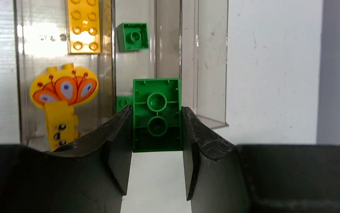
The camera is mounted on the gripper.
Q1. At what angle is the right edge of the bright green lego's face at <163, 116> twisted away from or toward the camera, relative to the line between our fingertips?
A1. Away by 4°

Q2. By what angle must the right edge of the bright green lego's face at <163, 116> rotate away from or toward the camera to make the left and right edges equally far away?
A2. Turn it toward the camera by 3°

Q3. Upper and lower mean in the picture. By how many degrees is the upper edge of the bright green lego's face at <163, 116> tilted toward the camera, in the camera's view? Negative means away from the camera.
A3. -5

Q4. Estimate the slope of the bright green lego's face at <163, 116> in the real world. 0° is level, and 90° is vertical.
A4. 33°

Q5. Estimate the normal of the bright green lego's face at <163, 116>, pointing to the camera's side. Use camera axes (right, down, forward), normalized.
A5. [0.08, -0.14, -0.99]

